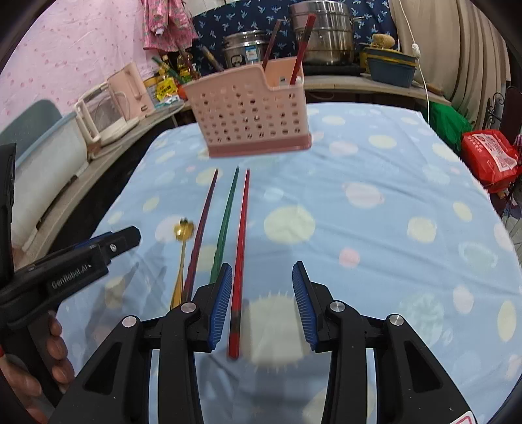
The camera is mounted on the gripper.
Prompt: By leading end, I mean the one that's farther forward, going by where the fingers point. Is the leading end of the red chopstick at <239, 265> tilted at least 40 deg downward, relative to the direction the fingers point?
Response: no

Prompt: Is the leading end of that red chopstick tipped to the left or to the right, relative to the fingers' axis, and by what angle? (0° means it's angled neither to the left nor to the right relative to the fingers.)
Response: 0 deg

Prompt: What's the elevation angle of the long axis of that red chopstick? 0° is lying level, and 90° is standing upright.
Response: 1 deg

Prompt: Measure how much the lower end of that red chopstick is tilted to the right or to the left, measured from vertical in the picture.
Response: 5 deg to the left

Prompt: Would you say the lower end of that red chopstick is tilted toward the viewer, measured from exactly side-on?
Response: yes

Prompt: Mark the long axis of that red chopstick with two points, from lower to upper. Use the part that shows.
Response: <233, 359> and <248, 169>

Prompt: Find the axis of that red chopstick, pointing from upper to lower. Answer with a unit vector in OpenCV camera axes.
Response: x=-0.01, y=0.70, z=-0.71

